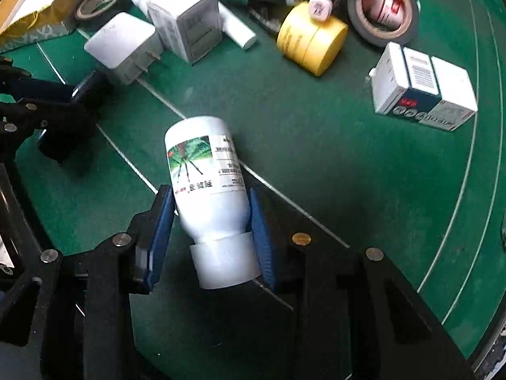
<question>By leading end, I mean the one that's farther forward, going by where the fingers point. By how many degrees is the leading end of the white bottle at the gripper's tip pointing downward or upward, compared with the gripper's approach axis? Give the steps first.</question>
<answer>Ends: upper column 195, row 116; lower column 230, row 287
Axis, lower to upper (right, down, forward): [-0.24, -0.96, 0.12]
Fingers: [-0.16, -0.49, 0.86]
Result: Up by 52°</answer>
